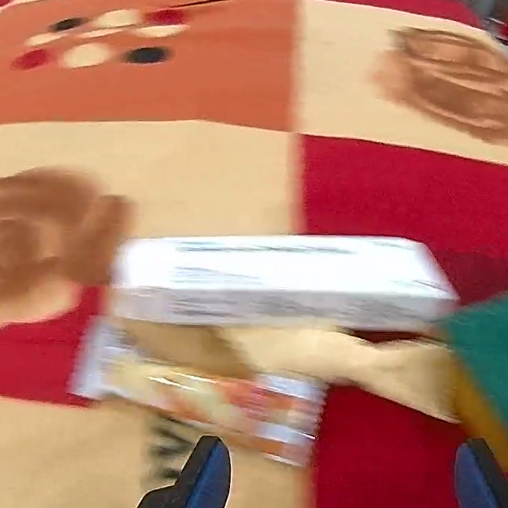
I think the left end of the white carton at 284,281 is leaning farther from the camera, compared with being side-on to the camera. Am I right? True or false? false
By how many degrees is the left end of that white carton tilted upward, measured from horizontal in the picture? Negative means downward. 0
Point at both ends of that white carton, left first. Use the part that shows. 113,282 and 457,284
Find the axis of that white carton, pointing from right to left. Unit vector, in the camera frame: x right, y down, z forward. x=-1.00, y=-0.02, z=-0.09
